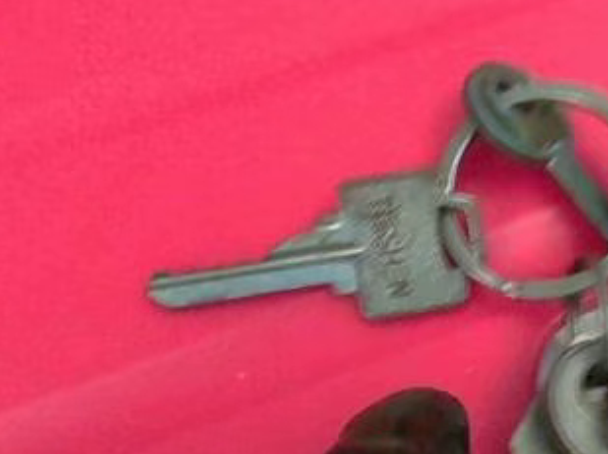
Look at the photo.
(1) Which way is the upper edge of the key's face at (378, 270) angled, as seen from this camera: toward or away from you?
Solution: away from me
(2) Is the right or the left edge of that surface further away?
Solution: the left edge
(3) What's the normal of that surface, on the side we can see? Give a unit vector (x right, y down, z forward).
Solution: x=-0.24, y=-0.27, z=-0.93
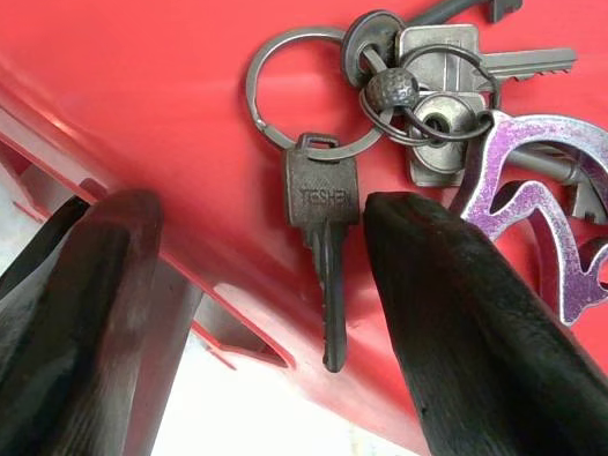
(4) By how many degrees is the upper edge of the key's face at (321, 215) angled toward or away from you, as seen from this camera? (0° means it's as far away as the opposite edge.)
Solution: away from me by 7°
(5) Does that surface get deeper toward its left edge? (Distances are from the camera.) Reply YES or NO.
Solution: NO
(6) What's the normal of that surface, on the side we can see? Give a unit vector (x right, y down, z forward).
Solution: x=0.30, y=-0.09, z=-0.95
